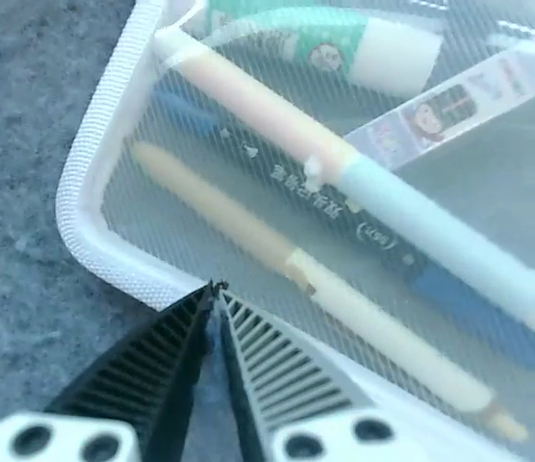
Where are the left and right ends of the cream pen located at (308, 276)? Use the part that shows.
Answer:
(132, 144) and (526, 439)
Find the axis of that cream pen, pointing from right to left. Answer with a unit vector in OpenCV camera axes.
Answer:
(-0.80, -0.59, 0.12)
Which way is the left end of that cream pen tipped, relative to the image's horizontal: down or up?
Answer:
up
